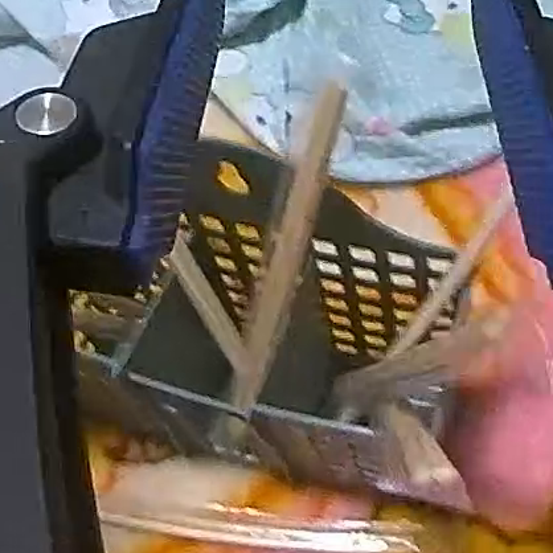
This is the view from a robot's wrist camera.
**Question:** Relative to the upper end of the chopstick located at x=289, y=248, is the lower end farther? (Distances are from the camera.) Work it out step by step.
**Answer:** Ends: lower x=240, y=413; upper x=335, y=79
Axis, upper to lower (right, down, forward): [-0.19, 0.72, 0.67]
Result: Yes

